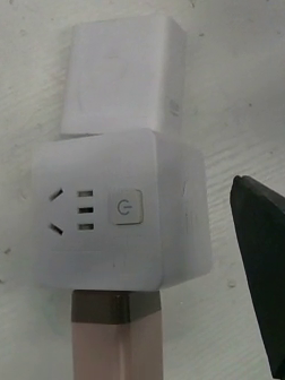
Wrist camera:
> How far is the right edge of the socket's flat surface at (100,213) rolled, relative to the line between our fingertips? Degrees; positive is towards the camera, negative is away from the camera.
23
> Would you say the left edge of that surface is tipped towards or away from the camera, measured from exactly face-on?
away
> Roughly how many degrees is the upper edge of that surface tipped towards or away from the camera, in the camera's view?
0 degrees
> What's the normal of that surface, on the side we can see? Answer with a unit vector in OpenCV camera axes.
(-0.34, -0.04, -0.94)
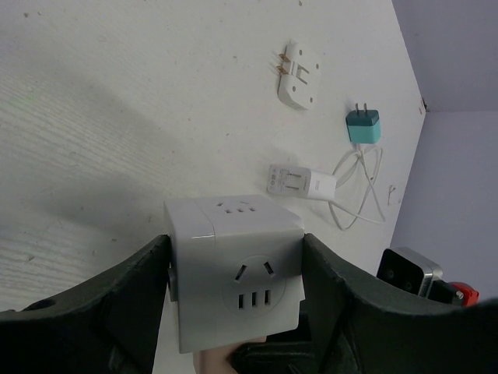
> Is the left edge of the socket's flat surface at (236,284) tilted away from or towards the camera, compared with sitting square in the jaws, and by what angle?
18 degrees towards
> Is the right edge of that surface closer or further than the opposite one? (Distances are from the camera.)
further
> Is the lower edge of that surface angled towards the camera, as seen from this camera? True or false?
false
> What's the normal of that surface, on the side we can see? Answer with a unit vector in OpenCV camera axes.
(0.31, 0.20, -0.93)
